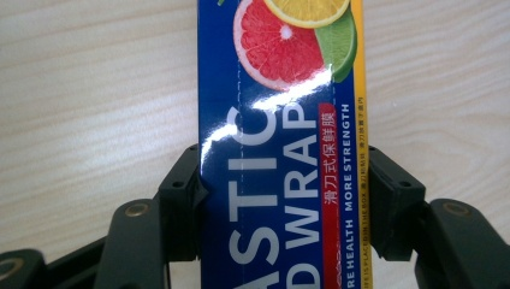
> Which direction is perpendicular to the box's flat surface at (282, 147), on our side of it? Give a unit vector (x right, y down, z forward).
x=0.05, y=-0.05, z=-1.00
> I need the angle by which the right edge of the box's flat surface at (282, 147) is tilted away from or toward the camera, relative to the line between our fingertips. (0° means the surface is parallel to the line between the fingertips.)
3° away
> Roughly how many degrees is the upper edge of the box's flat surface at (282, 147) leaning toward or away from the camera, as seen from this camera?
3° away
